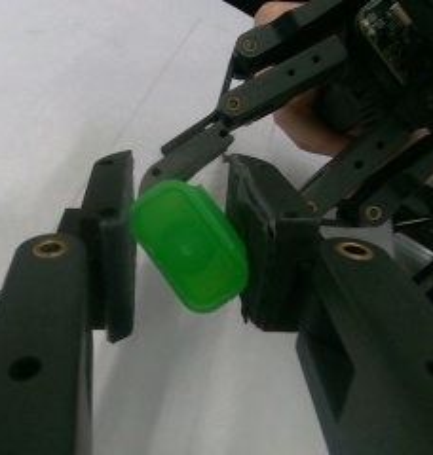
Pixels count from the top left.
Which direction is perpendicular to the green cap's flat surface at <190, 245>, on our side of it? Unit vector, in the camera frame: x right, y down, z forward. [0.03, 0.11, -0.99]
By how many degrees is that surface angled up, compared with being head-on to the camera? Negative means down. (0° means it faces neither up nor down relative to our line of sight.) -9
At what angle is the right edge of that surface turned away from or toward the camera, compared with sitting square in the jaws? toward by 7 degrees
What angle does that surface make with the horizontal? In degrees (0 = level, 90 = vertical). 49 degrees
